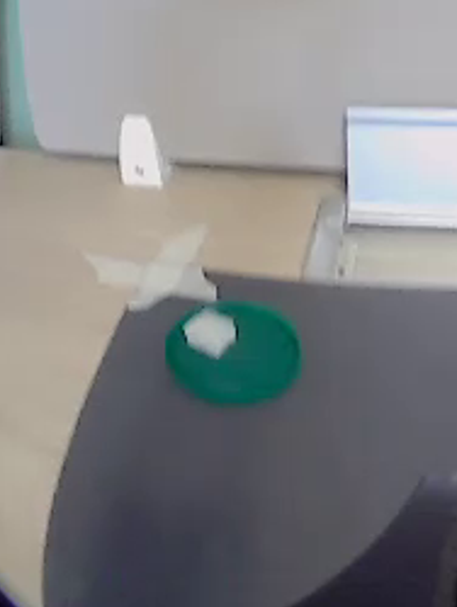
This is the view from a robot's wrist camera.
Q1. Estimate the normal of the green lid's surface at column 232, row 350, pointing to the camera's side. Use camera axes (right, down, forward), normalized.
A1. x=-0.17, y=-0.75, z=-0.64

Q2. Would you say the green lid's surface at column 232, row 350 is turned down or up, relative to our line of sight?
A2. up

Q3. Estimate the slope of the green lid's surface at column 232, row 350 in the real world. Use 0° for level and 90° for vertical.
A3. 3 deg

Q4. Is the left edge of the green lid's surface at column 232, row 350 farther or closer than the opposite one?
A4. farther

